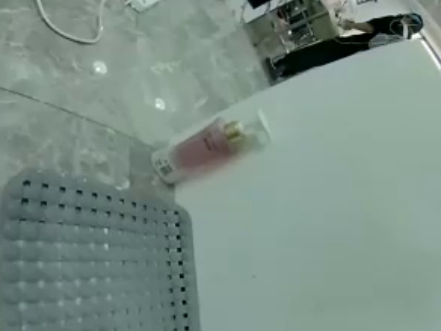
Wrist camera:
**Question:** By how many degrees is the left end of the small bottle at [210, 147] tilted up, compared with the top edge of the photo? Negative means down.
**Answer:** -24

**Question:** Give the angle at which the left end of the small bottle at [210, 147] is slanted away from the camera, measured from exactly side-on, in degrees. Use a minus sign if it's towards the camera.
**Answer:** 22

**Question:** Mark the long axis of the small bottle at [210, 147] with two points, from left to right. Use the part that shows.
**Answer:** [157, 173] and [267, 124]

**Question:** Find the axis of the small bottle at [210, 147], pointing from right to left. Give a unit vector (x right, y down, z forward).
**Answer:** (-0.87, 0.35, 0.34)

